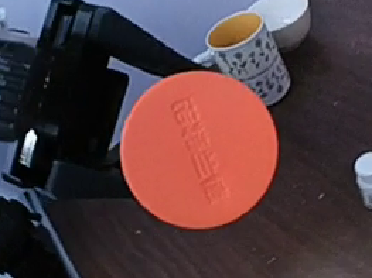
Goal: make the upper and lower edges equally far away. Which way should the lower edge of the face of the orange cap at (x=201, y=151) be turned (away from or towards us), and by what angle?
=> Turn it towards us by 6°
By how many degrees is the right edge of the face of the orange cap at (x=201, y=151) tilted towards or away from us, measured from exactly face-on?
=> Away from us by 7°
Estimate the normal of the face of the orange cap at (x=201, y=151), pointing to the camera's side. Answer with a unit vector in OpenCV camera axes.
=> [0.10, 0.08, -0.99]
